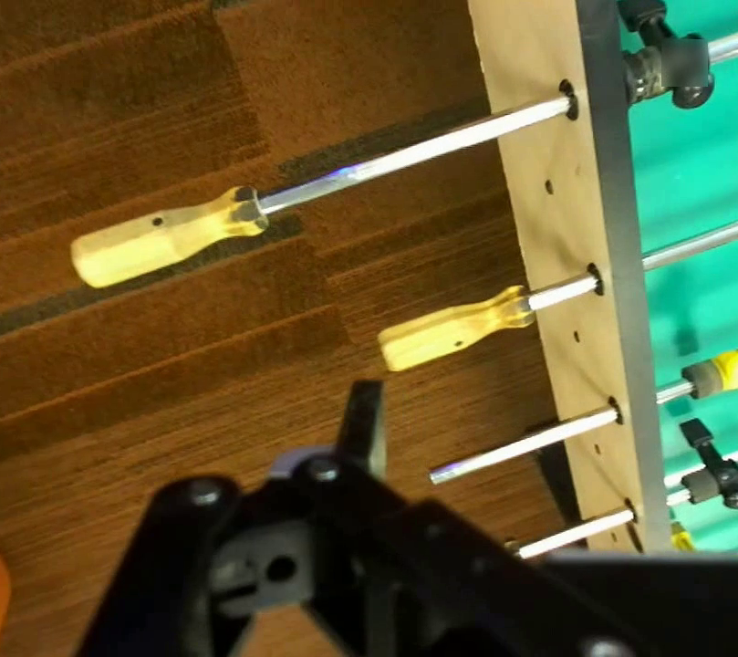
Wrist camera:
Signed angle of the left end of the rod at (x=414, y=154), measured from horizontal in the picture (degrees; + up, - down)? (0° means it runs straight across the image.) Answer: -19
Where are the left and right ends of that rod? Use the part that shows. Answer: (x=260, y=208) and (x=572, y=99)
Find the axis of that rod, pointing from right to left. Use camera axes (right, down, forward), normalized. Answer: x=-0.94, y=0.35, z=0.00
